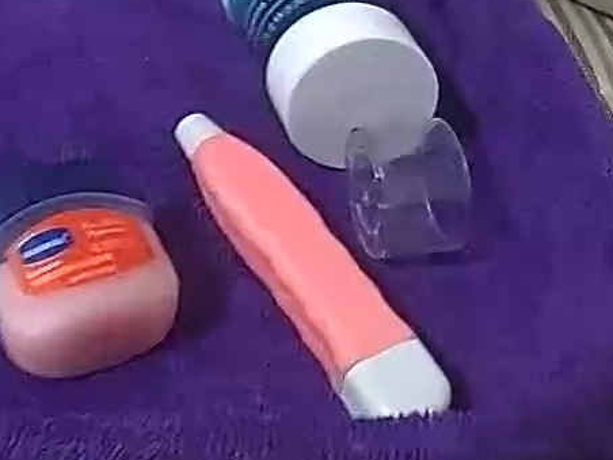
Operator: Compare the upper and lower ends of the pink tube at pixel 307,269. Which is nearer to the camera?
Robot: the lower end
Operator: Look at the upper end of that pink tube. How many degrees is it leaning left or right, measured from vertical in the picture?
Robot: left by 37 deg
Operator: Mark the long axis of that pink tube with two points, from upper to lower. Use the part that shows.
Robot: 185,117 and 419,428
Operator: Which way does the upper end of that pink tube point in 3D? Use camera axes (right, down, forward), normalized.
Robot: x=-0.51, y=-0.63, z=0.58
